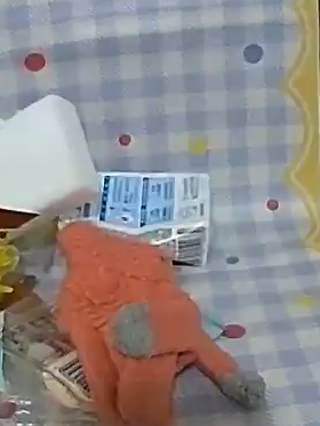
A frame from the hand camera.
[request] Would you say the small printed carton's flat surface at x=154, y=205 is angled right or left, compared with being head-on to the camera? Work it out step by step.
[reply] Normal (right, down, forward): (-0.10, -0.76, -0.64)
Result: left
